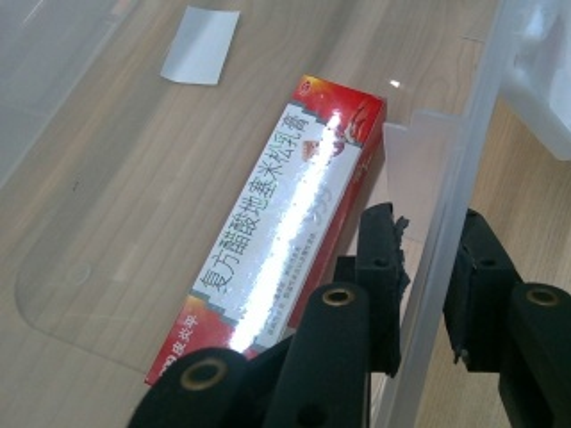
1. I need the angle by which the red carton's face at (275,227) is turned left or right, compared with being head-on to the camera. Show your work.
Normal (right, down, forward): [-0.23, -0.28, -0.93]
Result: 15° left
